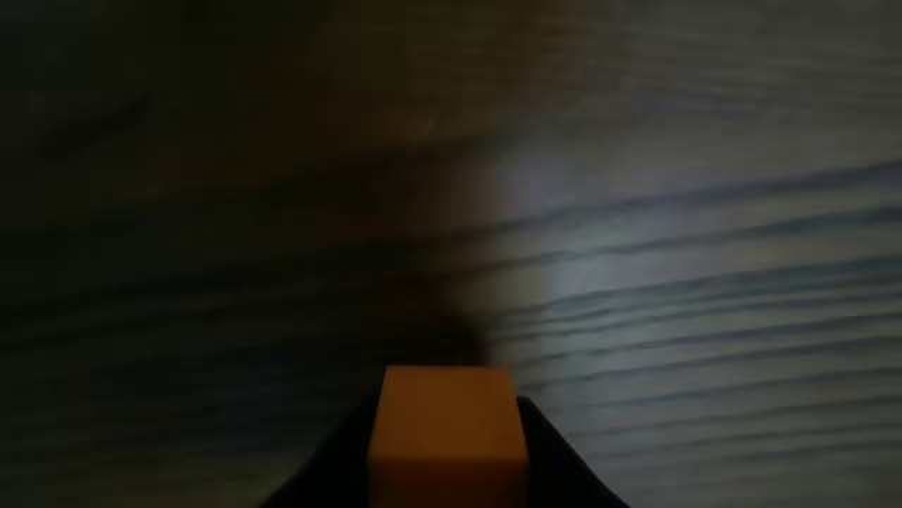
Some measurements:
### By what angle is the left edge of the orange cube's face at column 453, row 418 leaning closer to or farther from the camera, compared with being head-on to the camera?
Closer by 1°

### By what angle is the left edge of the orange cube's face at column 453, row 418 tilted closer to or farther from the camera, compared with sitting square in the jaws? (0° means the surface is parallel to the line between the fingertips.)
Farther by 1°

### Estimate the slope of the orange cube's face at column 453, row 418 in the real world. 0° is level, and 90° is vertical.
82°

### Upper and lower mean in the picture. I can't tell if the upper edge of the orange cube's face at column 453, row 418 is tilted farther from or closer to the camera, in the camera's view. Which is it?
Farther

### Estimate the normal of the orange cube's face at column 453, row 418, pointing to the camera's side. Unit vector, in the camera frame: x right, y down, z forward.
x=0.01, y=-0.91, z=-0.42

